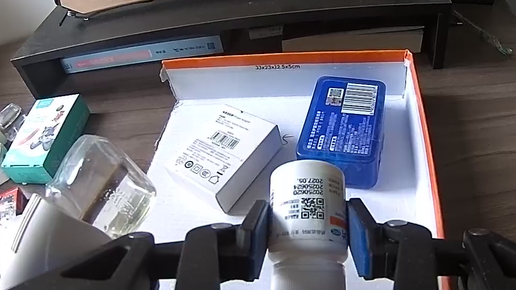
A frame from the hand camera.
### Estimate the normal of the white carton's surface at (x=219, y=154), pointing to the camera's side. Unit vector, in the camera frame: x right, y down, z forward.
x=-0.22, y=-0.65, z=-0.73

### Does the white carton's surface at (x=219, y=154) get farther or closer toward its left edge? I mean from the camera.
farther

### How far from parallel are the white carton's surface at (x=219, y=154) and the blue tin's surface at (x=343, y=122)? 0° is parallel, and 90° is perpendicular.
1°

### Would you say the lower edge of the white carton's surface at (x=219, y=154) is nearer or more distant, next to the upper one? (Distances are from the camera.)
nearer

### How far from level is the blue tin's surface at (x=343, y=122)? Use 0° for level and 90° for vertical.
0°

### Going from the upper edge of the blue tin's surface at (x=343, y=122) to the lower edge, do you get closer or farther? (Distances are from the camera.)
closer

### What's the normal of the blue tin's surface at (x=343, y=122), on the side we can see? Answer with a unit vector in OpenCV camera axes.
x=-0.20, y=-0.65, z=-0.73

